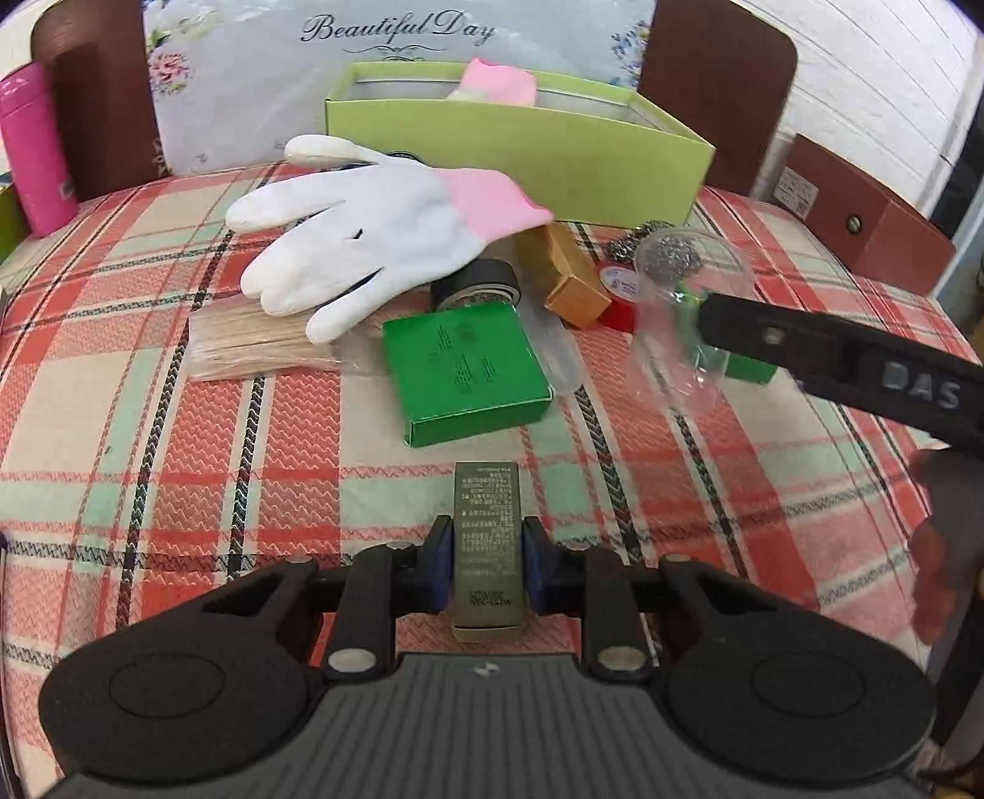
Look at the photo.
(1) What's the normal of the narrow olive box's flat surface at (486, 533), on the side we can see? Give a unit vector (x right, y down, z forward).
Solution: [-0.01, -0.67, -0.74]
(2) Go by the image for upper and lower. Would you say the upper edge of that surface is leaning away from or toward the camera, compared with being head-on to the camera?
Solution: Away from the camera.
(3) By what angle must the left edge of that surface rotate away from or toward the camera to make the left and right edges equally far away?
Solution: Turn it 1° toward the camera.
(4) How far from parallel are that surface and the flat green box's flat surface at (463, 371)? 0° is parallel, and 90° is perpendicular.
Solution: 10°.
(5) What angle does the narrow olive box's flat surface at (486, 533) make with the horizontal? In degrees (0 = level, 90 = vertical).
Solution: 9°.
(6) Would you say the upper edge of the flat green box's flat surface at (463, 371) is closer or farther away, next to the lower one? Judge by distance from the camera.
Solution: Farther away.
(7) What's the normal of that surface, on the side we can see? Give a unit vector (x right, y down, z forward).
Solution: [0.12, -0.57, -0.81]
